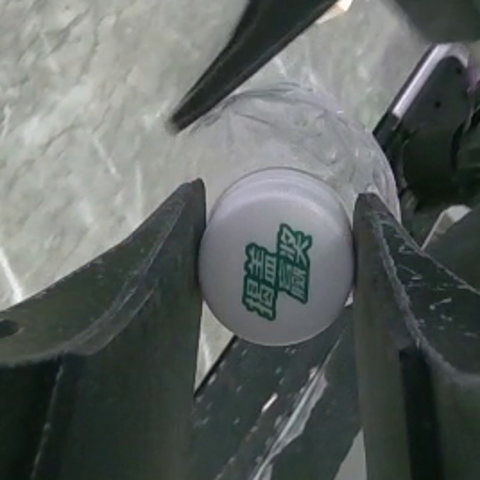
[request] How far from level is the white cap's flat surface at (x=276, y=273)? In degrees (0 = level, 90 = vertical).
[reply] 35°
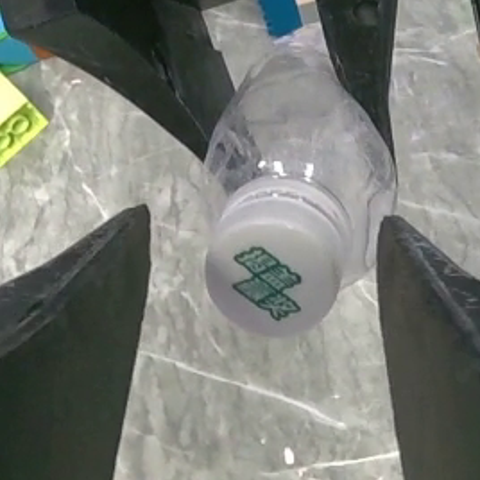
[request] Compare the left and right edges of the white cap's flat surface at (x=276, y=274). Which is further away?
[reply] the left edge
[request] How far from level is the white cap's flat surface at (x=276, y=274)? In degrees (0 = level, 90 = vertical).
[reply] 45°
